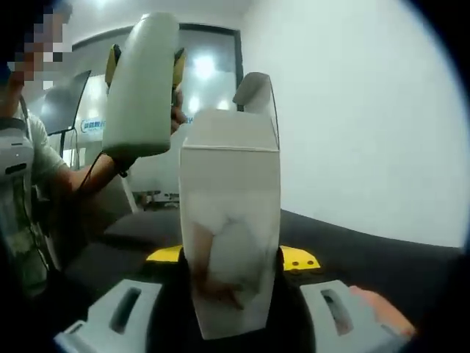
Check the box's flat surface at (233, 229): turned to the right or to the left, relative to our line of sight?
right
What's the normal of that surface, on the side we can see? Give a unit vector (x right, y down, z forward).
[0.17, -0.06, -0.98]
